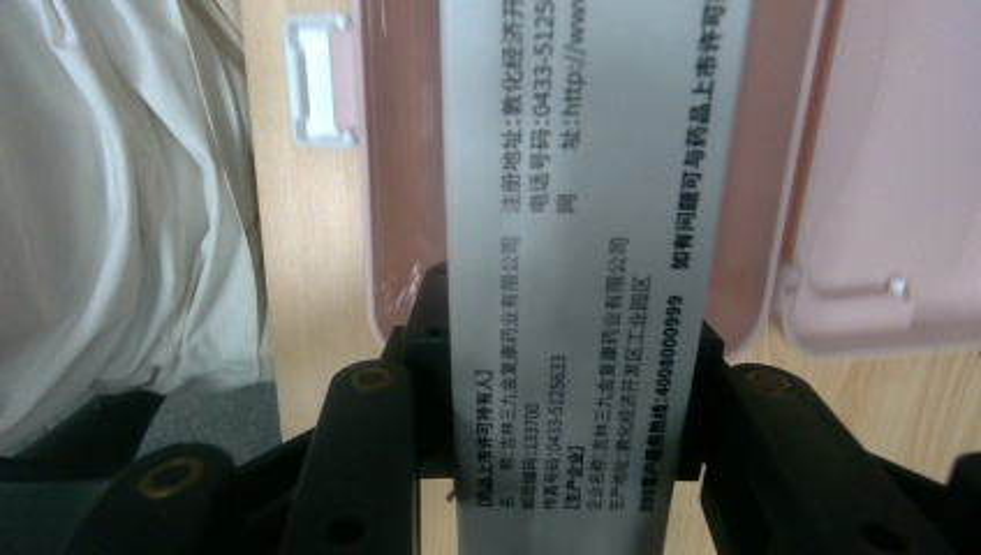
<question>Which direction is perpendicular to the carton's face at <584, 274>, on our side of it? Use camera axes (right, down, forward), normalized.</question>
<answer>[-0.03, 0.36, -0.93]</answer>
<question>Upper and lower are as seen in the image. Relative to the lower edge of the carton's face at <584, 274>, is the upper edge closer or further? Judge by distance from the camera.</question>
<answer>closer</answer>
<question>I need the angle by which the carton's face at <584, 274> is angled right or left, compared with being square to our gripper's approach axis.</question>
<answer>left by 2 degrees</answer>
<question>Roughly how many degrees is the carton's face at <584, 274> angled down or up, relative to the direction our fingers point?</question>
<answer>down by 4 degrees</answer>
